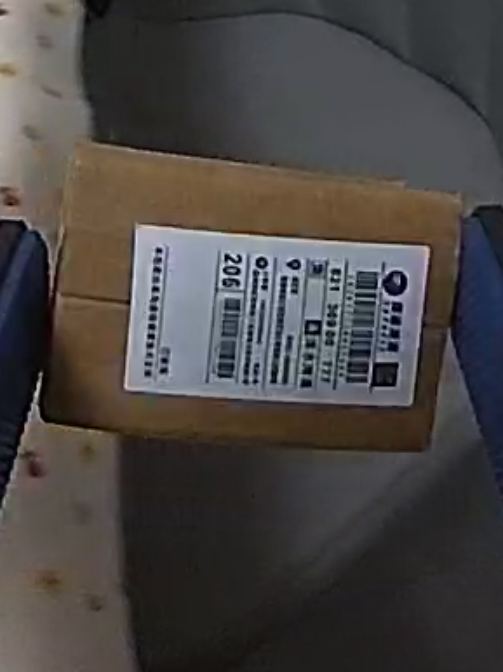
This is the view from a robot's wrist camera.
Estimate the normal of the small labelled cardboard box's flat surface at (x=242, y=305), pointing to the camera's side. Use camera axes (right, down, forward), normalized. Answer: [0.09, 0.09, -0.99]
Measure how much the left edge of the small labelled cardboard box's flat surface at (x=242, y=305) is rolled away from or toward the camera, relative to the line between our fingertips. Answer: 4 degrees toward the camera
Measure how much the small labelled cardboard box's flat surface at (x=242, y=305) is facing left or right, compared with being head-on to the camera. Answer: 4 degrees right
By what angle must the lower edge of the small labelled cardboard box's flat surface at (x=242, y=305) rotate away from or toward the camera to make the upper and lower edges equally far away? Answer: Turn it 4 degrees toward the camera
